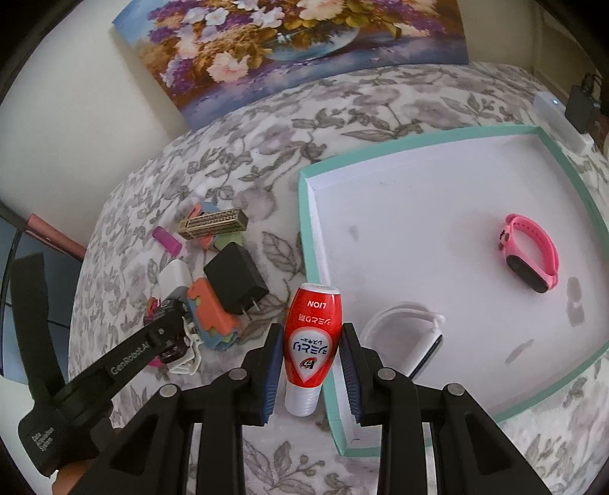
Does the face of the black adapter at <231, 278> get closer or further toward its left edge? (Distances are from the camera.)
further

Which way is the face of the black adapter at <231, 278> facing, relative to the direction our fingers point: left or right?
left

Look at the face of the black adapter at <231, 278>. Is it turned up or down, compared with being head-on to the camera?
up

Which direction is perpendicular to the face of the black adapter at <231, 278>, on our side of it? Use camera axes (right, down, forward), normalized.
(-0.28, -0.35, -0.90)

